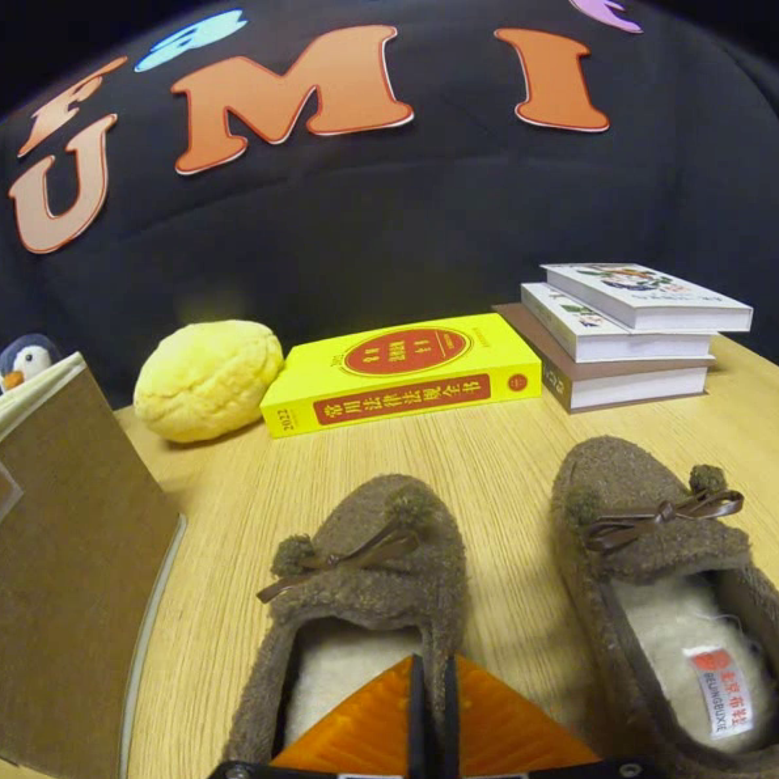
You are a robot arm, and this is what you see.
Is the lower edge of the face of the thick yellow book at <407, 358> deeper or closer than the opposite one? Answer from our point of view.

closer

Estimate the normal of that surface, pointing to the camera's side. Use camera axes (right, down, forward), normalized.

x=-0.18, y=-0.87, z=-0.46

